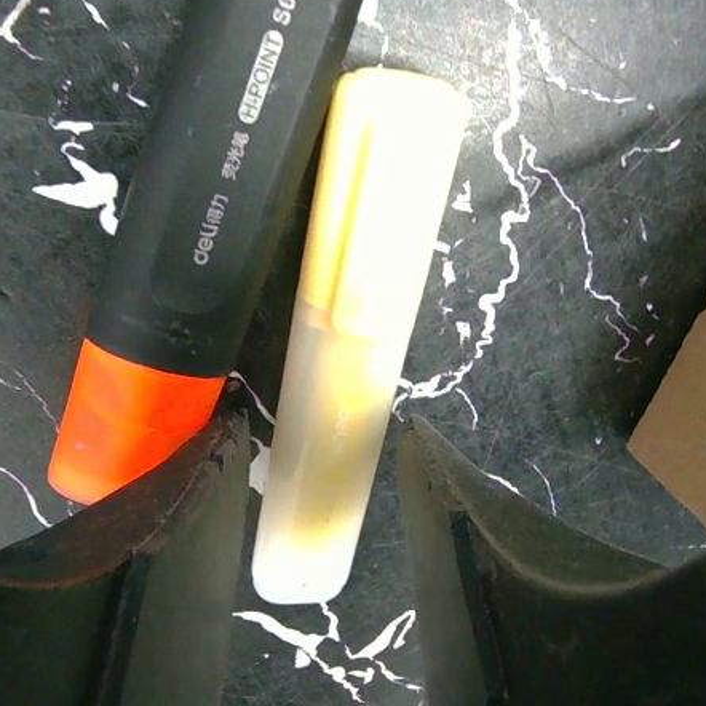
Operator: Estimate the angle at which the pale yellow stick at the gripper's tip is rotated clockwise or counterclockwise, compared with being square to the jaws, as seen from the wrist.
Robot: Clockwise by 12 deg
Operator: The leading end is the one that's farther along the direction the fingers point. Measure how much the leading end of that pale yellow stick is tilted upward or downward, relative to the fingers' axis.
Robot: Upward by 62 deg
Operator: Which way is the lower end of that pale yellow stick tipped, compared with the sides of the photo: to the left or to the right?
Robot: To the left
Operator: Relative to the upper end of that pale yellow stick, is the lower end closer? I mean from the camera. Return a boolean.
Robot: False
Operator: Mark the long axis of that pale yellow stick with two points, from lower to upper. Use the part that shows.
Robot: (287, 606) and (404, 70)
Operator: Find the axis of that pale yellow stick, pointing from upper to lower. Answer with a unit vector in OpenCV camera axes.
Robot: [-0.20, 0.90, 0.38]
